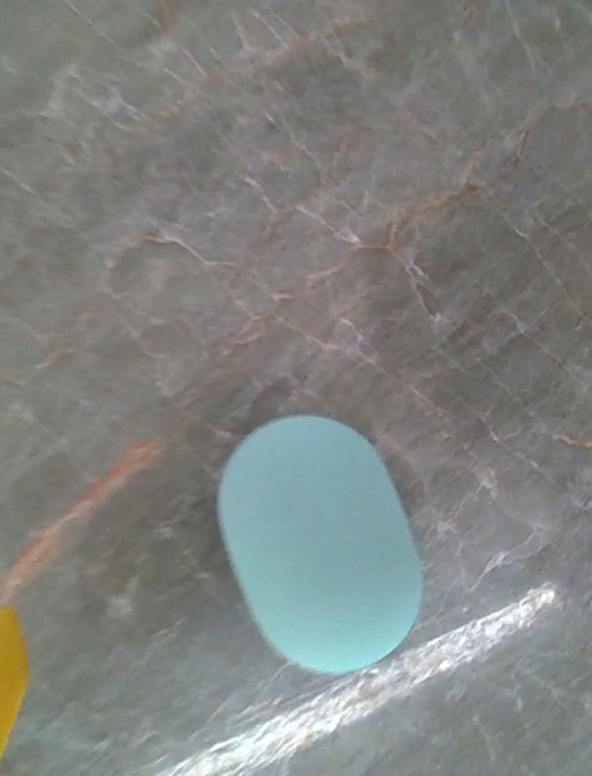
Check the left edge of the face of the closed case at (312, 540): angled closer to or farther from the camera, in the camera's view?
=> Closer.
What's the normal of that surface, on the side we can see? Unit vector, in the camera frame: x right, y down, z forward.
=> [0.12, -0.01, -0.99]
